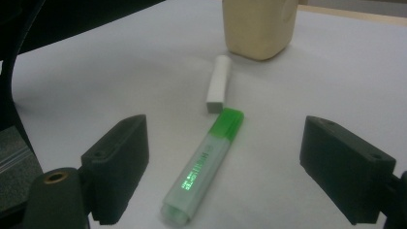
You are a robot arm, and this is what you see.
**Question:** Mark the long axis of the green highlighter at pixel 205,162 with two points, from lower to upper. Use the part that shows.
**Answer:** 169,220 and 236,109

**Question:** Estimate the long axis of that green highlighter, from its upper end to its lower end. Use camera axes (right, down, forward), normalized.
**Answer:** [-0.47, 0.63, -0.62]

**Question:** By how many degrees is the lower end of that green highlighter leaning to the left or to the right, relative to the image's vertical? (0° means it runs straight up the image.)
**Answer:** 31° left.

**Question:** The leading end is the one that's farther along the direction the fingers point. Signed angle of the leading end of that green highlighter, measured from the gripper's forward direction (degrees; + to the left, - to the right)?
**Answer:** -30

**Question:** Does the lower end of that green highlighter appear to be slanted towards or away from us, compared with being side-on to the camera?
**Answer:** Towards.

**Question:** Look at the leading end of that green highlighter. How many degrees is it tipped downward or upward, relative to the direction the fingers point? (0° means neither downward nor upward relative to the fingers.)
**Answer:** 27° up.

